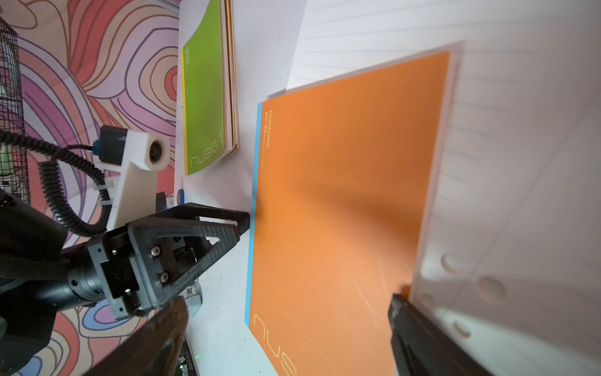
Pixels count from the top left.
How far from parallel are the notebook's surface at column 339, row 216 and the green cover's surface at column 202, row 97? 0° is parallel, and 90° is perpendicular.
5 degrees

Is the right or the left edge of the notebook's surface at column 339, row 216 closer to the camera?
right

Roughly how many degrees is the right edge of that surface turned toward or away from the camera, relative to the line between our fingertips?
50 degrees toward

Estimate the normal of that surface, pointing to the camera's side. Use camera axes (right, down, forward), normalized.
x=-0.75, y=0.00, z=-0.66

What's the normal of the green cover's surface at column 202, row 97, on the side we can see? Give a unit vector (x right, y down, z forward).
x=-0.69, y=-0.01, z=-0.73

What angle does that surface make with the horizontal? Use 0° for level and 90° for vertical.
6 degrees

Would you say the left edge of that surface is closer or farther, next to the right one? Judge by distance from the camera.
farther

